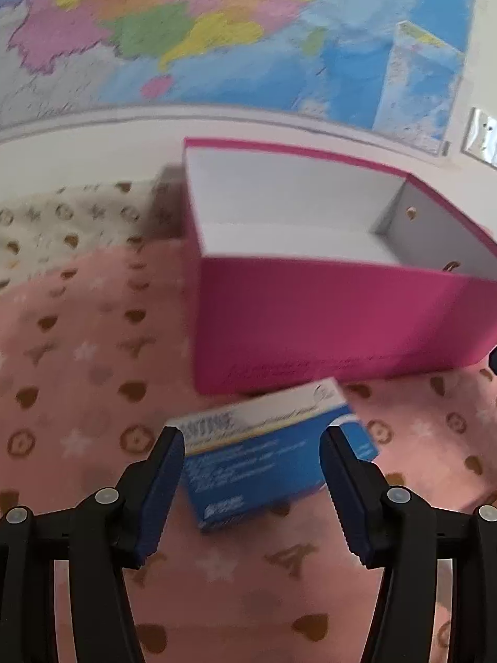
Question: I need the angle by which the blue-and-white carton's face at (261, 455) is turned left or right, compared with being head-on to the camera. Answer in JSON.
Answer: {"direction": "right", "degrees": 10}

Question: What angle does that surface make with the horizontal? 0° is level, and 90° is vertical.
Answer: 1°

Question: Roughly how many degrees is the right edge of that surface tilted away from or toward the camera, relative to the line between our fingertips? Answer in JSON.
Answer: {"direction": "away", "degrees": 7}

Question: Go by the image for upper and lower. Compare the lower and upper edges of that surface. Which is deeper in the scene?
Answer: Upper

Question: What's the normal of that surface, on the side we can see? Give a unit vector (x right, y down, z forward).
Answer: [0.13, -0.71, -0.69]

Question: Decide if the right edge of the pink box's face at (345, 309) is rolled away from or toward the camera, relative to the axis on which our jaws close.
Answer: Away

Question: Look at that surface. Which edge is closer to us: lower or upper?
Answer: Upper

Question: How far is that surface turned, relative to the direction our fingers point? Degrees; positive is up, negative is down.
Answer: -35

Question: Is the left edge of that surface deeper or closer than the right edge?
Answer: Closer

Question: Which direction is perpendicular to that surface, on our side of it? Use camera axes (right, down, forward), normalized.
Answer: [0.18, 0.72, -0.67]

